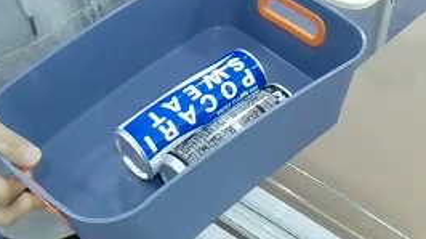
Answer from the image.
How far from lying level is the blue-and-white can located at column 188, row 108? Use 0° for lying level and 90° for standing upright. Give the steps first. Ends: right column 259, row 62; left column 120, row 157
Axis, left to right (right, down, forward): x=0.74, y=-0.52, z=0.42
Up: x=-0.07, y=-0.69, z=-0.72
Result: 1 degree
